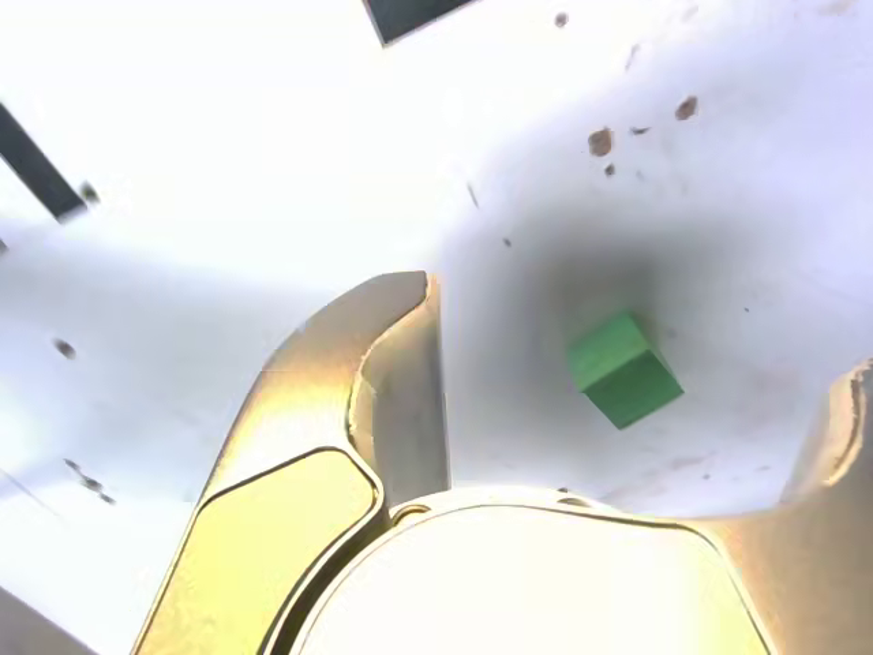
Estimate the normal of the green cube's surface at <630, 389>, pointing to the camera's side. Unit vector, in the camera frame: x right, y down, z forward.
(0.05, 0.47, -0.88)

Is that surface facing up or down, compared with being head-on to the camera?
down

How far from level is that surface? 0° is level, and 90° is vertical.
5 deg

